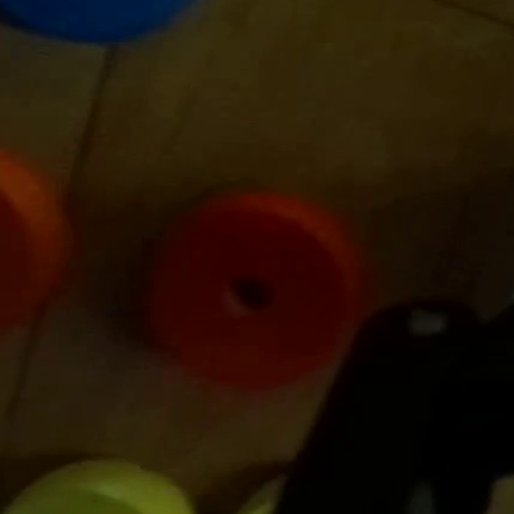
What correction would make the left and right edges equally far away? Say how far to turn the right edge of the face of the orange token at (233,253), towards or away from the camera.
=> Turn it away from the camera by 24 degrees.
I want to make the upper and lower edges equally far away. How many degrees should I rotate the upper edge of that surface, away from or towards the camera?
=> Turn it away from the camera by 21 degrees.
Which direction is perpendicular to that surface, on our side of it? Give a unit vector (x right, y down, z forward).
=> (-0.37, 0.33, -0.87)
